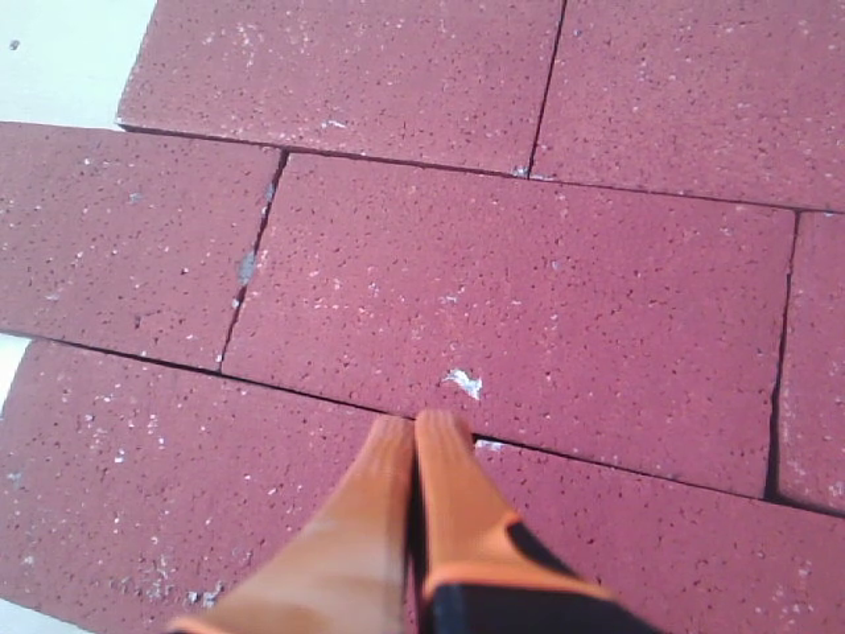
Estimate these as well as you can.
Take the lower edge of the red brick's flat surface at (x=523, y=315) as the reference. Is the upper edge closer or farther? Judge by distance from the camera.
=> Farther.
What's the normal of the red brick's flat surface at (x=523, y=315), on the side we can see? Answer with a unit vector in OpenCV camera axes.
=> x=-0.23, y=-0.24, z=-0.94
